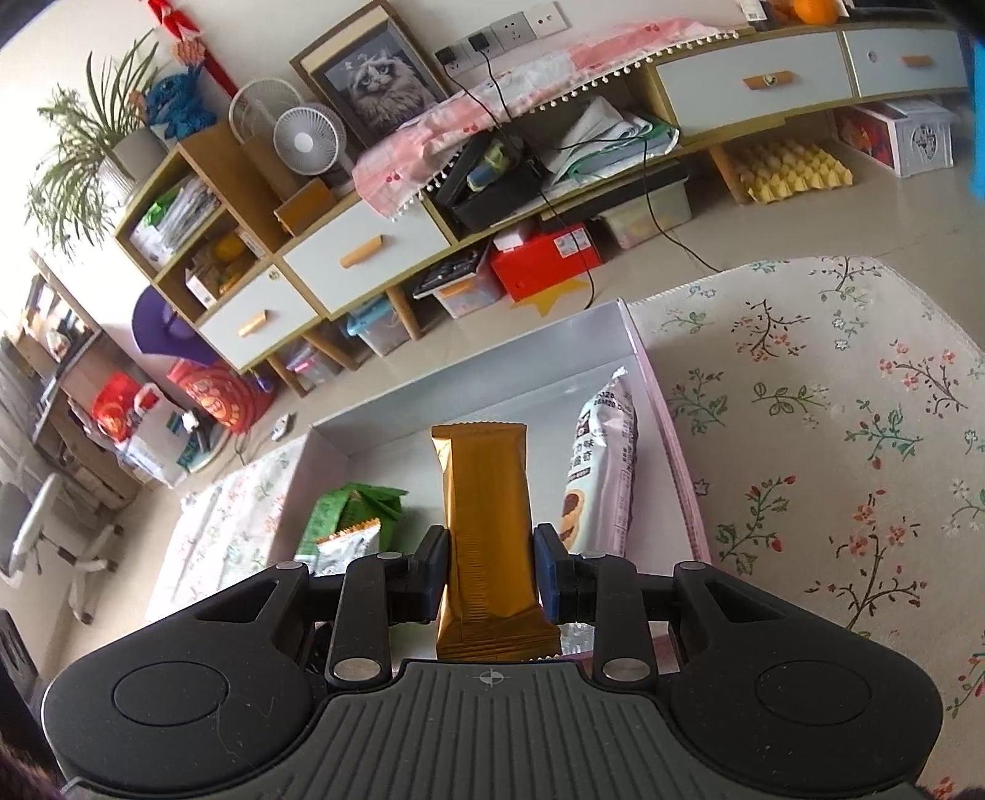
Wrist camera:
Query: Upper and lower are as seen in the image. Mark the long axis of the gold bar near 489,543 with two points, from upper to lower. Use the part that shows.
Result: 482,421 and 496,663
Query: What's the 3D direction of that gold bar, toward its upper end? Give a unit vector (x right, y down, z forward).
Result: (-0.06, -0.82, 0.57)
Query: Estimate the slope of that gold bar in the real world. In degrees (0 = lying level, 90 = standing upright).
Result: 12°.
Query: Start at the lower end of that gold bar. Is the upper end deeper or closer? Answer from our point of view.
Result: Deeper.
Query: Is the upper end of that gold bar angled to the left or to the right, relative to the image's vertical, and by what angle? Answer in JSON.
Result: {"direction": "left", "degrees": 3}
